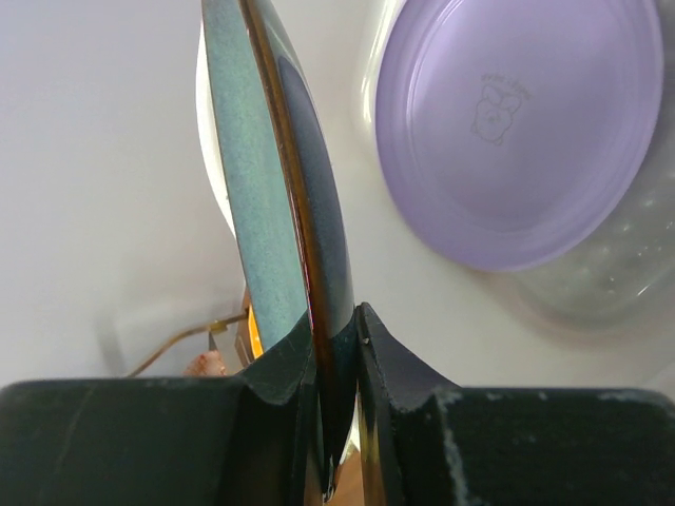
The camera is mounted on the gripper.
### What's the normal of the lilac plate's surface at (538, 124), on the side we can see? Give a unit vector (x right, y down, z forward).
x=-0.79, y=0.24, z=-0.56

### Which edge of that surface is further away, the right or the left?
the left edge

